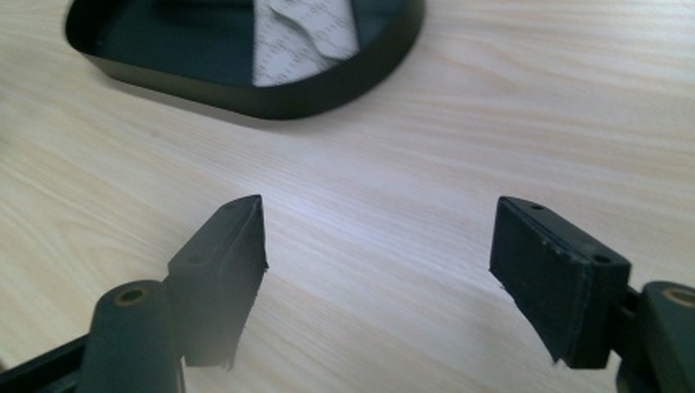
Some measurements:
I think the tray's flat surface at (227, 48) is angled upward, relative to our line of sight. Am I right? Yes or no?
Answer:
yes
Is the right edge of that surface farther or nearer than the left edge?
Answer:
nearer
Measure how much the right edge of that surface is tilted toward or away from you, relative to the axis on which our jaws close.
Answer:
18° toward
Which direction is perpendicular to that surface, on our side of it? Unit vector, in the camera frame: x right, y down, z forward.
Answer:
[-0.30, -0.40, -0.87]
